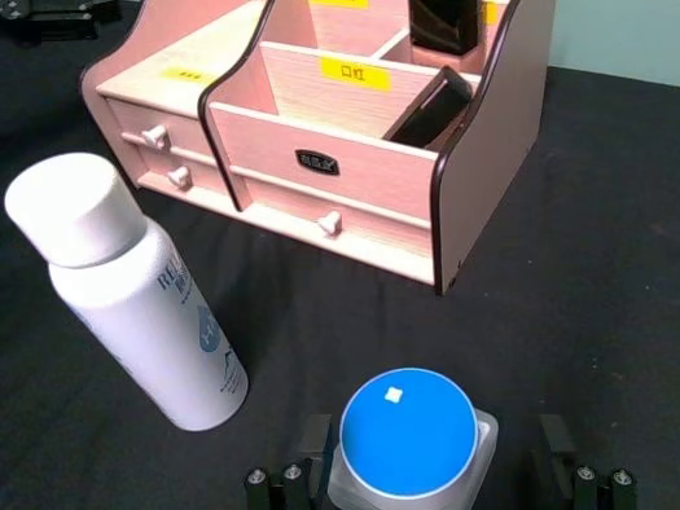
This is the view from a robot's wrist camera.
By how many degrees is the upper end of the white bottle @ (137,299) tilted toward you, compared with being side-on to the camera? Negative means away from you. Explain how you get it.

Ends: upper (41,161); lower (223,422)
Axis, lower to upper (right, down, forward): x=-0.20, y=-0.74, z=-0.65
Result: 39

